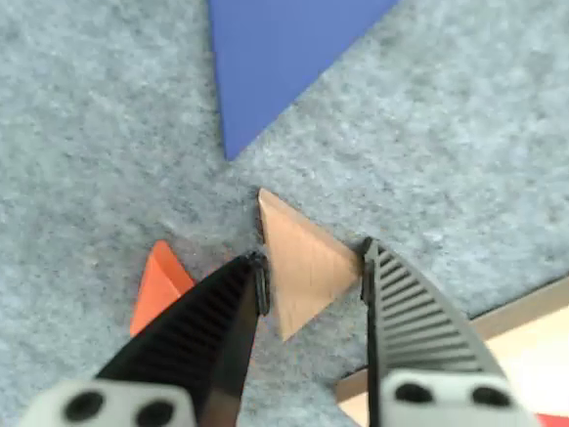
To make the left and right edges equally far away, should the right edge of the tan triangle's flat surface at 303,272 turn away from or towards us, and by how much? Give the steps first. Normal (right, down, forward): x=-0.11, y=0.59, z=-0.80
Result: Turn it 6 degrees away from us.
